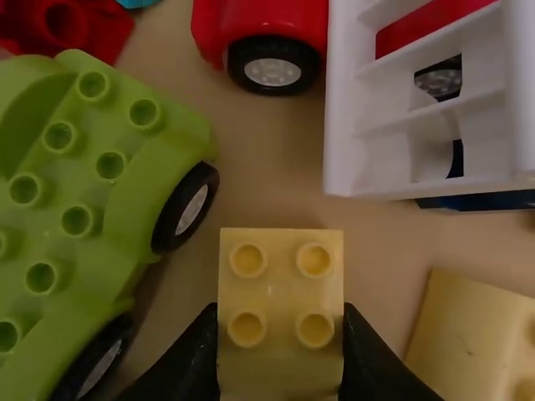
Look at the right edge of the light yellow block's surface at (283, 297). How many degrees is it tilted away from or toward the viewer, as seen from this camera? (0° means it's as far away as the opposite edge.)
0°.
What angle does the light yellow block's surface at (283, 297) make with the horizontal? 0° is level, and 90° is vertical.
2°.
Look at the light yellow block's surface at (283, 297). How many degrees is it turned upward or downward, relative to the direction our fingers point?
32° up.
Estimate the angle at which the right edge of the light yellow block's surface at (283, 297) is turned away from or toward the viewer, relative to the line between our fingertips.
2° toward.
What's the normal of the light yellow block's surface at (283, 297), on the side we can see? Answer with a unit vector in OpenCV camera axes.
[-0.05, -0.11, -0.99]
